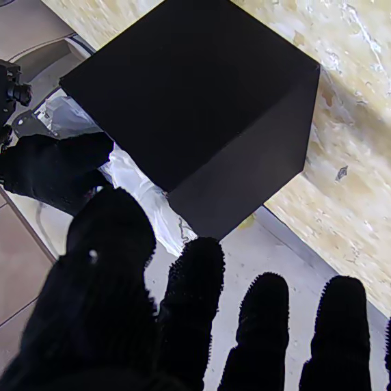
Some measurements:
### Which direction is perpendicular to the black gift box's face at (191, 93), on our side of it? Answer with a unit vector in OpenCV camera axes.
x=-0.17, y=-0.43, z=-0.88

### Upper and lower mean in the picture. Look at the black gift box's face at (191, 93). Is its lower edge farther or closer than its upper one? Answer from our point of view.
closer

